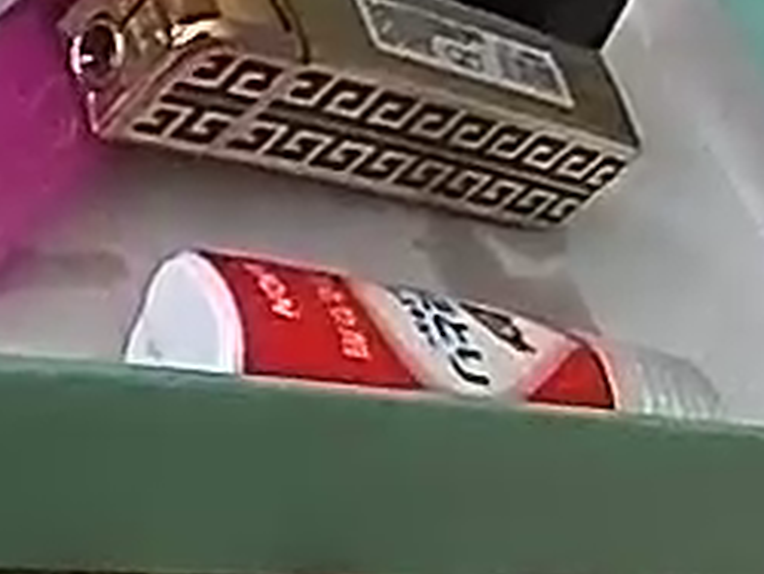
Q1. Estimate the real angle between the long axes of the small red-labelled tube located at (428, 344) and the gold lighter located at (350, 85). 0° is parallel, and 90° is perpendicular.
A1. 7 degrees.

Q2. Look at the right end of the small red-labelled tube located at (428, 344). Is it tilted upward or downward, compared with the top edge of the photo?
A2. Down.

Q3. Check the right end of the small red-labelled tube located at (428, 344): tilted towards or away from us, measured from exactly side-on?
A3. Away.

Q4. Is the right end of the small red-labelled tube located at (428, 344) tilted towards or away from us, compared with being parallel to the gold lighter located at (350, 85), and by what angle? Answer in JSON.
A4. {"direction": "towards", "degrees": 7}

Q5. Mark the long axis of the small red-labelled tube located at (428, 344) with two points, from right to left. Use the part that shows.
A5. (718, 398) and (133, 297)

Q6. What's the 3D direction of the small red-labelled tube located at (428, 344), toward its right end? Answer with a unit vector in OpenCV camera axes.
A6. (0.79, 0.12, 0.60)

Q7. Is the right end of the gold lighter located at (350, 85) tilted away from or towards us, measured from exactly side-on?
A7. Away.

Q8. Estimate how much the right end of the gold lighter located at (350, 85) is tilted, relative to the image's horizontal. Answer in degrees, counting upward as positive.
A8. -14

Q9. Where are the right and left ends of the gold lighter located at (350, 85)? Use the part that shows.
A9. (636, 164) and (58, 20)

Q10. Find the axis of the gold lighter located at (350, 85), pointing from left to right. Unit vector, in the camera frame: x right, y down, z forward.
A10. (0.71, 0.10, 0.70)

